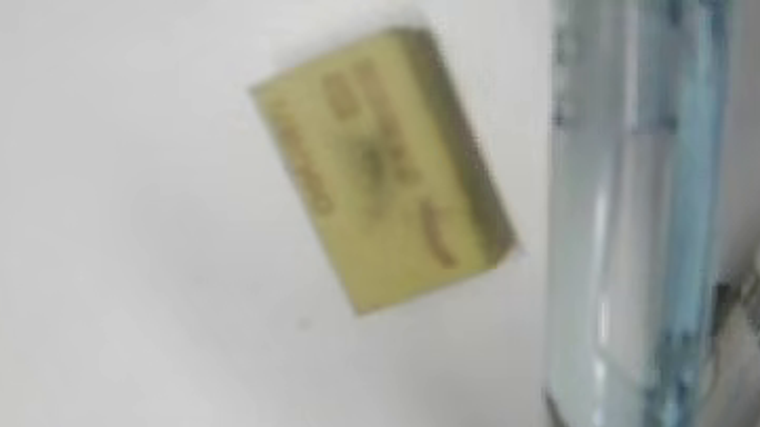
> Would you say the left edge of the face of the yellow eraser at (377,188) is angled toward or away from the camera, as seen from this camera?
away
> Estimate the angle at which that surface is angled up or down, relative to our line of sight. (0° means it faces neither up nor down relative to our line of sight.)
down by 12 deg
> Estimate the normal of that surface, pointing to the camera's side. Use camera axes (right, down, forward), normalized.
[-0.28, 0.21, -0.94]
